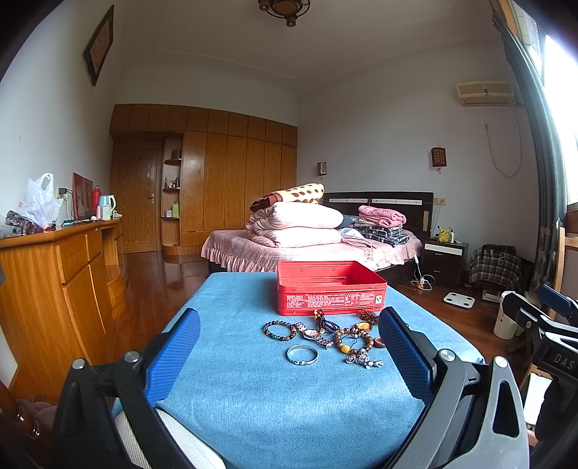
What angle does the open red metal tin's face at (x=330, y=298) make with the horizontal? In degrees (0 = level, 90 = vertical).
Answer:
87 degrees
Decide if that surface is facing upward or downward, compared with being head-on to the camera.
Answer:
Downward
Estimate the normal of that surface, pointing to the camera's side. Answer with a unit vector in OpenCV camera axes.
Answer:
x=0.06, y=0.08, z=-0.99
